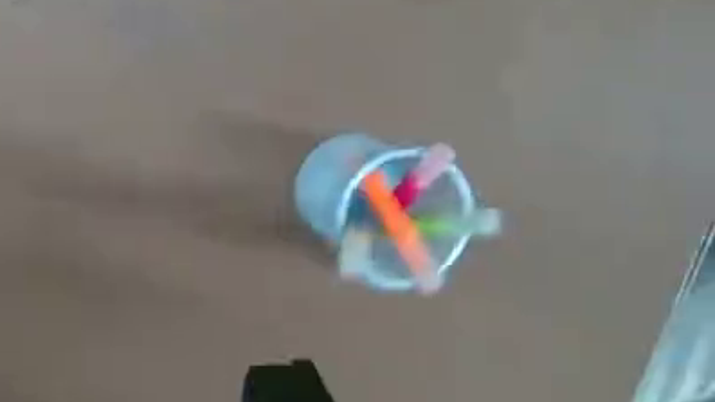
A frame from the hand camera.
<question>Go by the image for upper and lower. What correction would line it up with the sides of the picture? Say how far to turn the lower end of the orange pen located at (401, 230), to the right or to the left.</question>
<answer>Turn it left by 31 deg</answer>
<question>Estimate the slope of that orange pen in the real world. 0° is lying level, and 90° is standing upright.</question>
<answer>19 deg</answer>
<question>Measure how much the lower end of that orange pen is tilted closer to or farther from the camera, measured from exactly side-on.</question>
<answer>Farther by 8 deg</answer>
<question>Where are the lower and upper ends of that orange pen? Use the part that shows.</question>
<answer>(435, 289) and (367, 174)</answer>
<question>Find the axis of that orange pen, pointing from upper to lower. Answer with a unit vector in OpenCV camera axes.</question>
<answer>x=0.49, y=0.87, z=0.07</answer>
